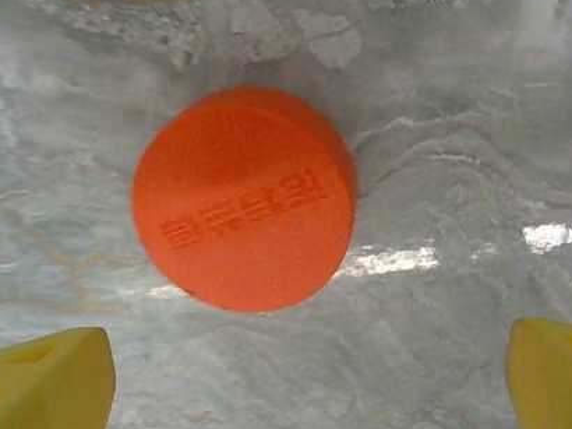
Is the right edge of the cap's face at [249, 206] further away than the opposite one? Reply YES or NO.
NO
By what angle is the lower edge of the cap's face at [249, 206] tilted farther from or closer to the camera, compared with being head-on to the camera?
23 degrees farther
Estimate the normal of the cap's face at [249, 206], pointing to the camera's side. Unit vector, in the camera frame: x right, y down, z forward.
(-0.16, 0.40, -0.90)
